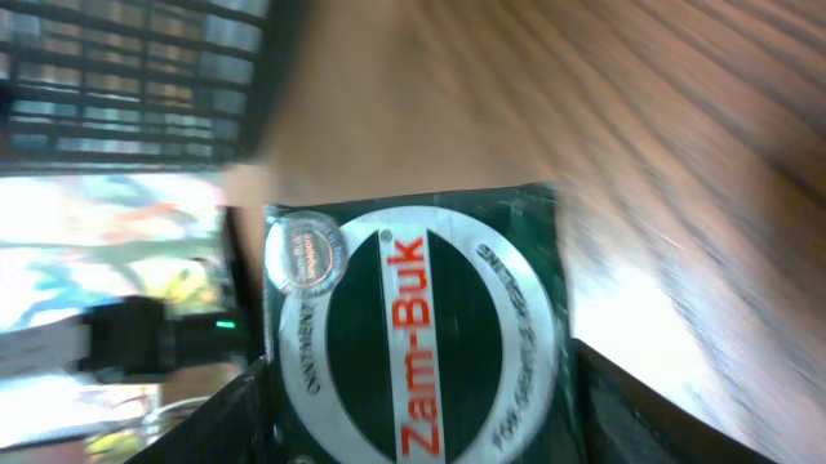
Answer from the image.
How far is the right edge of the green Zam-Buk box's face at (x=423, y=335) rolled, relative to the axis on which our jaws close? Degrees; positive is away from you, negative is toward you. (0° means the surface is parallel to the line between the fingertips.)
-1
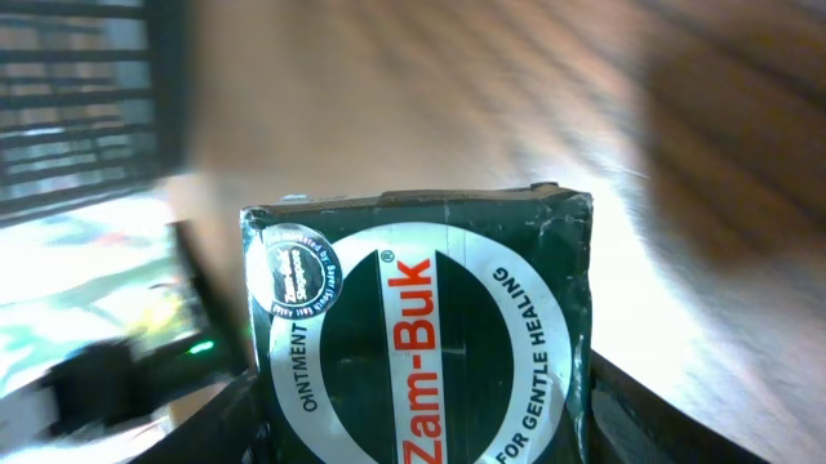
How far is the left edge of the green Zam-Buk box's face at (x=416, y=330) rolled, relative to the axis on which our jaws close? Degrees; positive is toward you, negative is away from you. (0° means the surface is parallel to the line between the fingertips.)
-3
